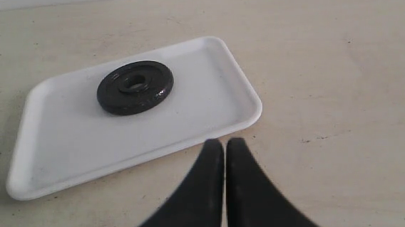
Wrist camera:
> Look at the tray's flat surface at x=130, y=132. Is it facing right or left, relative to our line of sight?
Left
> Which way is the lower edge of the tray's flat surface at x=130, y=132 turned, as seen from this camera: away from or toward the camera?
Toward
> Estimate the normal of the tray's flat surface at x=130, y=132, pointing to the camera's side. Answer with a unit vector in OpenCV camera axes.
x=-0.17, y=-0.71, z=-0.68
